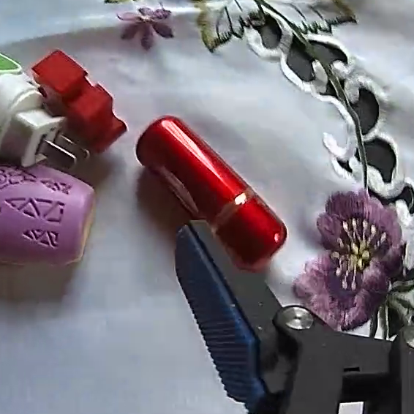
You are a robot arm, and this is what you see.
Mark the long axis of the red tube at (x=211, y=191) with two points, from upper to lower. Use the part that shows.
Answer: (x=147, y=127) and (x=274, y=256)
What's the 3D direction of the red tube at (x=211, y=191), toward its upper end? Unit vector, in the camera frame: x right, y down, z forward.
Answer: x=-0.68, y=-0.70, z=0.21
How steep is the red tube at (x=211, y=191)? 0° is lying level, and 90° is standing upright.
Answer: 5°
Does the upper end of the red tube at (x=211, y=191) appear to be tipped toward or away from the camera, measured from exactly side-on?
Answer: away from the camera
